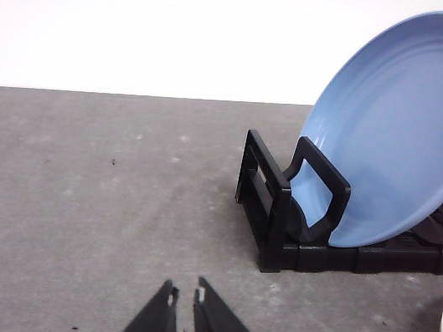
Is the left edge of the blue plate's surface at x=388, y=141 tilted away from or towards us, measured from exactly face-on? Away.
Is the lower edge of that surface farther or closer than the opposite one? Closer.
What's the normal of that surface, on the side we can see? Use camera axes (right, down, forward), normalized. (-0.89, -0.34, -0.32)
